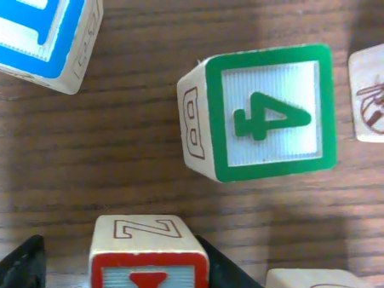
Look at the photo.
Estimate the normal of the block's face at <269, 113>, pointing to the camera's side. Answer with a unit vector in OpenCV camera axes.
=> x=0.24, y=0.05, z=-0.97
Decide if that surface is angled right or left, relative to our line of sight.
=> right
